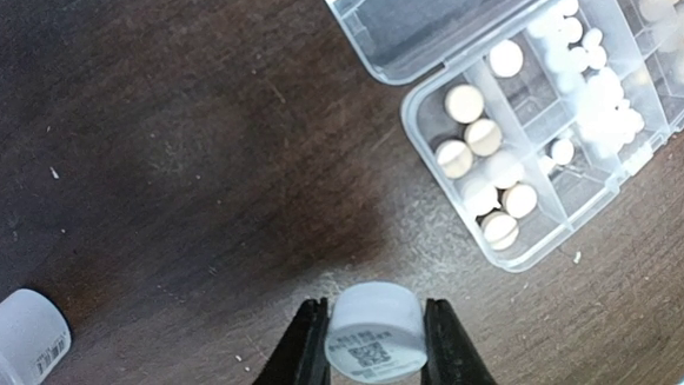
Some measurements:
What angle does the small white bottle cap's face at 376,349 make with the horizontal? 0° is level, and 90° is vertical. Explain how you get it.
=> Normal (right, down, forward): [-0.16, 0.50, -0.85]
Up: [0.03, 0.28, -0.96]
Result: 18 degrees
